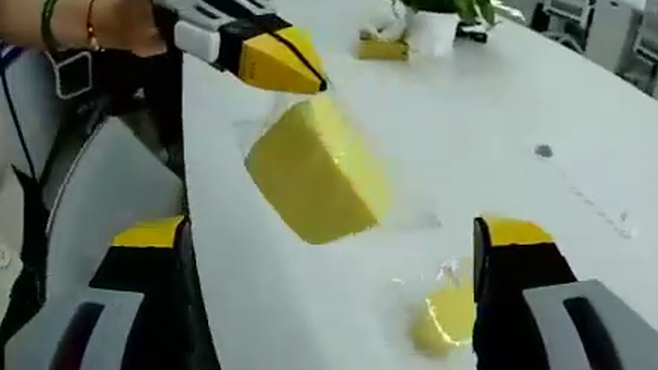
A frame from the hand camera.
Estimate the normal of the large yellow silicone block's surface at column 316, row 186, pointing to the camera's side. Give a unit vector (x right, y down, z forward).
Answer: [-0.47, 0.43, -0.77]
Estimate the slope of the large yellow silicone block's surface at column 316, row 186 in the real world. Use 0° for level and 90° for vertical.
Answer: 72 degrees
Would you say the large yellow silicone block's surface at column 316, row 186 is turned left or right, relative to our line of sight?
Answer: left
